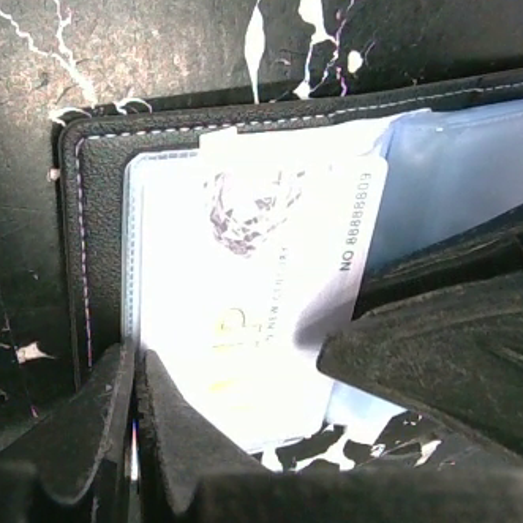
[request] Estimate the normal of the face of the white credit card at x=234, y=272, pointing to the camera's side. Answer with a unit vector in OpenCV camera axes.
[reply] [0.44, 0.47, -0.77]
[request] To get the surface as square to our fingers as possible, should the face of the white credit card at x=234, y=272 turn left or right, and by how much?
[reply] Turn it 18° left
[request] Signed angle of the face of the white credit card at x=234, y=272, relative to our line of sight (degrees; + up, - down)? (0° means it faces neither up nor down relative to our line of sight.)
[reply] -32
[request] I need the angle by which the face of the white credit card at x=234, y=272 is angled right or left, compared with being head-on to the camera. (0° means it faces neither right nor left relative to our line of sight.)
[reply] 27° right
